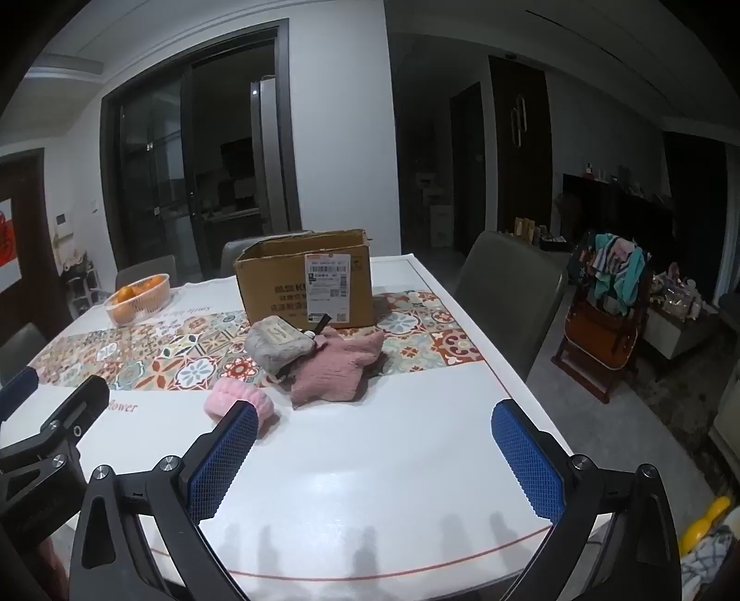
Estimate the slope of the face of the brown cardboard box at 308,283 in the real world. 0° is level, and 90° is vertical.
88°.
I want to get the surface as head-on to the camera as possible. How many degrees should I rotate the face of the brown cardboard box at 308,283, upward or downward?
Turn it upward by 23°.
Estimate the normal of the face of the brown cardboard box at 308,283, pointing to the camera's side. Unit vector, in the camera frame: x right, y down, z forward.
x=0.06, y=0.44, z=-0.90
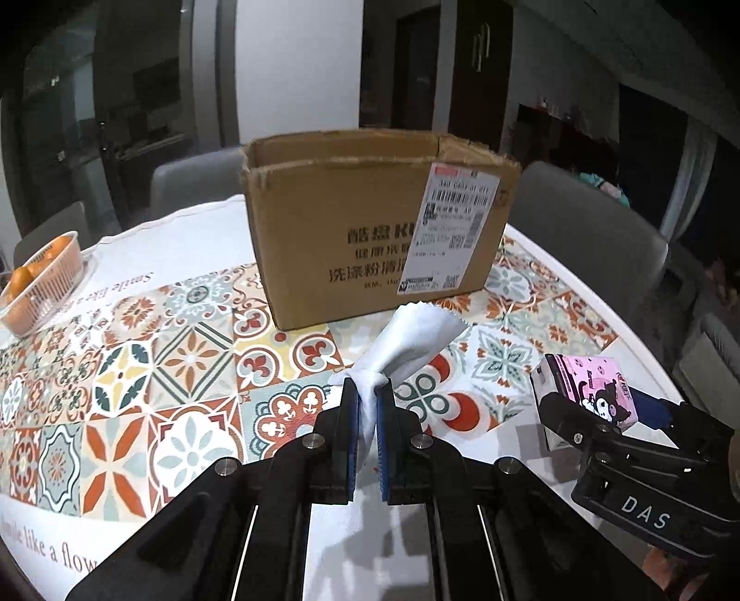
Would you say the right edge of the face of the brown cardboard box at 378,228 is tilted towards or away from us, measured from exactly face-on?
Away from us.
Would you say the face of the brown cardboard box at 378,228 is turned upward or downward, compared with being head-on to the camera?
Downward.
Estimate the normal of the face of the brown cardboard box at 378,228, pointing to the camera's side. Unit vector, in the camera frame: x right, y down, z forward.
x=0.33, y=0.65, z=-0.68
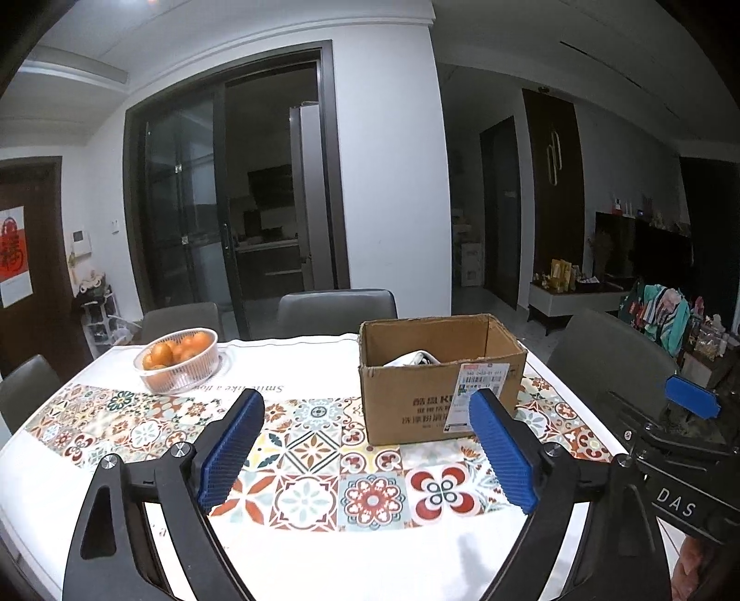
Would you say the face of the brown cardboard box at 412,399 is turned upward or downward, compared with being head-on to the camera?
Downward.
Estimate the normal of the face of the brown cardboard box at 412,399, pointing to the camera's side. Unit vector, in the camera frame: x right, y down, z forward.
x=0.00, y=0.34, z=-0.94
